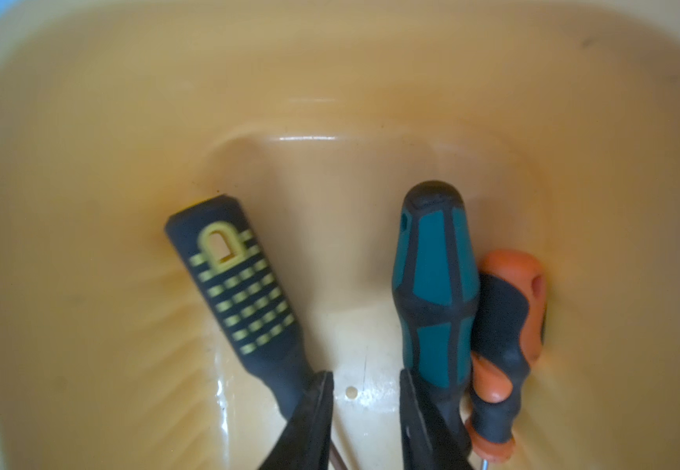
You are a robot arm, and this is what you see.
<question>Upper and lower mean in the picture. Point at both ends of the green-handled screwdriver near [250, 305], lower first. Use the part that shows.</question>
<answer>[303, 407] and [197, 204]</answer>
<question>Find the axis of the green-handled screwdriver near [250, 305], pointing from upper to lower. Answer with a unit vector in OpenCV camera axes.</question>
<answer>[0.39, 0.90, 0.19]</answer>
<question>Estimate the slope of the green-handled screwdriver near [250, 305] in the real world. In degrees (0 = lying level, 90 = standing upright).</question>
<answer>6 degrees</answer>
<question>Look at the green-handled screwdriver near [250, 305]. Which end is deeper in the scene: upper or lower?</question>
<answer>lower</answer>
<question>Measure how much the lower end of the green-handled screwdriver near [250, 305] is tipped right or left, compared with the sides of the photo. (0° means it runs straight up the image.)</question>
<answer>27 degrees right</answer>
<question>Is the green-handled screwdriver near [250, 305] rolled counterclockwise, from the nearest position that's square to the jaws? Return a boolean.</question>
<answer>true</answer>
